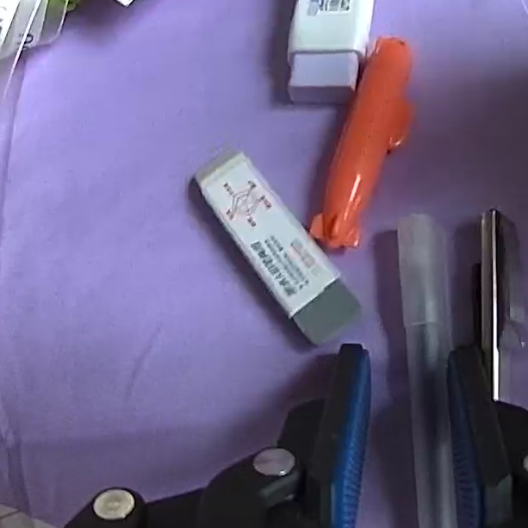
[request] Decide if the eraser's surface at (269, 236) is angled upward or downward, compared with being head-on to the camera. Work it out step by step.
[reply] Normal (right, down, forward): (-0.26, -0.33, -0.91)
Result: Upward
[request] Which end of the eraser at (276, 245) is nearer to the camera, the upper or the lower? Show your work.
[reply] Ends: lower (339, 331); upper (216, 157)
Axis, upper to lower (right, down, forward): (0.52, 0.75, -0.41)
Result: The lower end
